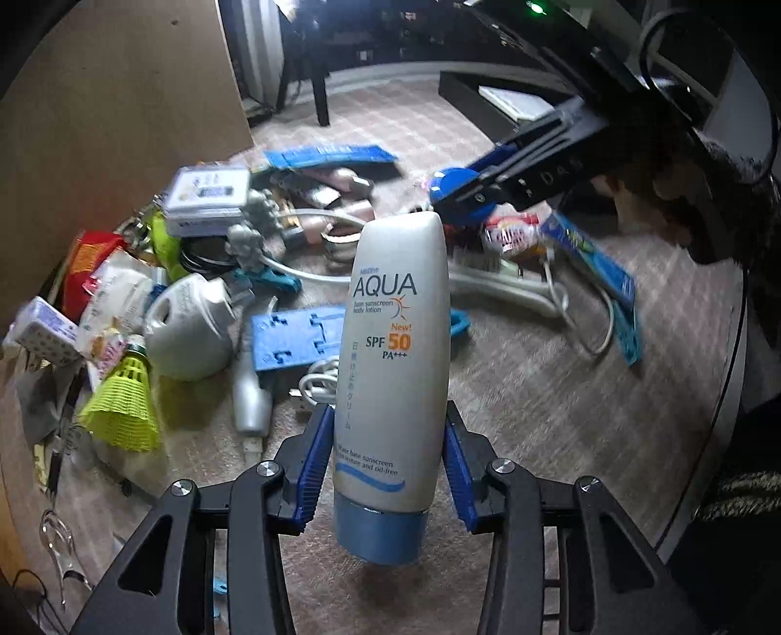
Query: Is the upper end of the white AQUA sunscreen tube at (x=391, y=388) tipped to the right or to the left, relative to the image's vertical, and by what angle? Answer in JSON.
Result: {"direction": "right", "degrees": 3}
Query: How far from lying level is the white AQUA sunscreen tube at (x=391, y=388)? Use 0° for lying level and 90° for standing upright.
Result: 17°
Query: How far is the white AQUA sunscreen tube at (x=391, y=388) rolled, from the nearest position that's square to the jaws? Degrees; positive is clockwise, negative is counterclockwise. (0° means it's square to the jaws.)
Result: 3
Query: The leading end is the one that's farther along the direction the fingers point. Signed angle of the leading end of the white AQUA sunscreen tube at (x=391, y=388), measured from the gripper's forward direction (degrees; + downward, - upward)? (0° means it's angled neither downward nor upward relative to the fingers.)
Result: -66
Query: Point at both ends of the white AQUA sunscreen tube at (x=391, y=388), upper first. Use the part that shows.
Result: (x=400, y=209) and (x=379, y=565)
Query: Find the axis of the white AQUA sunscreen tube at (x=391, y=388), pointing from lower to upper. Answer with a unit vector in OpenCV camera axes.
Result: [0.06, -0.98, 0.20]
